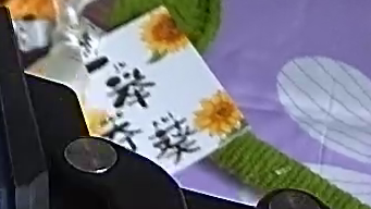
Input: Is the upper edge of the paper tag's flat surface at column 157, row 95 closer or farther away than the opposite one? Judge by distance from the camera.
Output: Farther away.
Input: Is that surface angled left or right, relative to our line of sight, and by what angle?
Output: 3° right.
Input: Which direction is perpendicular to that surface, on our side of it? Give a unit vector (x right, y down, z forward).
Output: [0.08, -0.41, -0.91]
